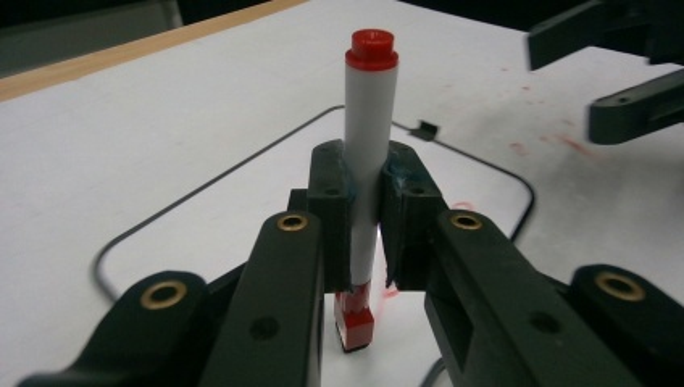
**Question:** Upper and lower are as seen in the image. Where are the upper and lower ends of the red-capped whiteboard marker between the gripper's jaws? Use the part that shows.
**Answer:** (x=377, y=29) and (x=353, y=351)

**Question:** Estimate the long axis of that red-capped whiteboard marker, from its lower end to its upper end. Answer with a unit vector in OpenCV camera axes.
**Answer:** x=0.03, y=-0.88, z=-0.48

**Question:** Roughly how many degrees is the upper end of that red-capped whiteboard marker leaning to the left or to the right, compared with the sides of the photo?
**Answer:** 4 degrees to the right.

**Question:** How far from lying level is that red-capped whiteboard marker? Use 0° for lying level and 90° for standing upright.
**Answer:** 75 degrees.

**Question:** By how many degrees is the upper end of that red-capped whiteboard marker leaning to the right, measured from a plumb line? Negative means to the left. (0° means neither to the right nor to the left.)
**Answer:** -1

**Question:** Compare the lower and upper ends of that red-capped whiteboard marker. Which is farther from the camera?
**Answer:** The lower end.

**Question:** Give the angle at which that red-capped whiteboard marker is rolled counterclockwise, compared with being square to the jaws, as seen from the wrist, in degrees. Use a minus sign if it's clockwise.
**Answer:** -2

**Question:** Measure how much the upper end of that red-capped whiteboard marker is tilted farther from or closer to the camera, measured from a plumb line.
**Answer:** 15 degrees farther from the camera.

